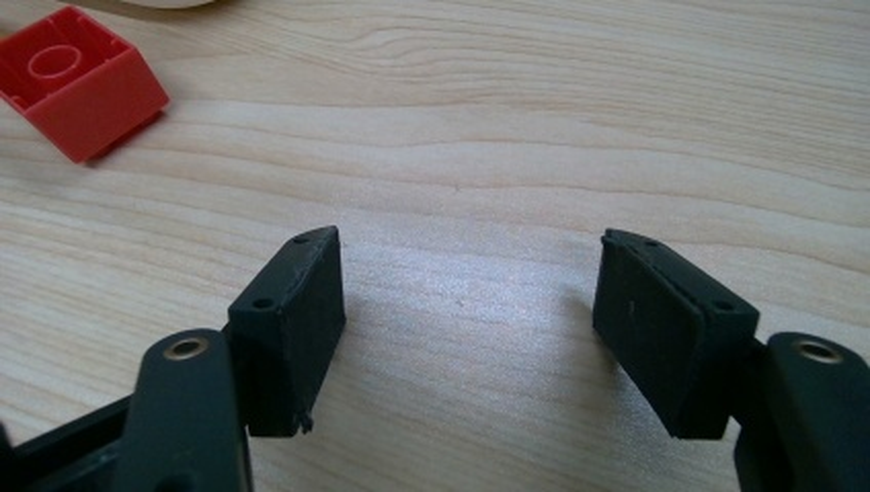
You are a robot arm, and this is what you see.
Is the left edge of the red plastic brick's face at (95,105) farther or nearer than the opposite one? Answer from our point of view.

nearer

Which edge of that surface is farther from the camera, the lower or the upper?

the lower edge

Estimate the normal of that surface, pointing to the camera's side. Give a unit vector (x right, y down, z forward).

[0.78, 0.57, -0.26]

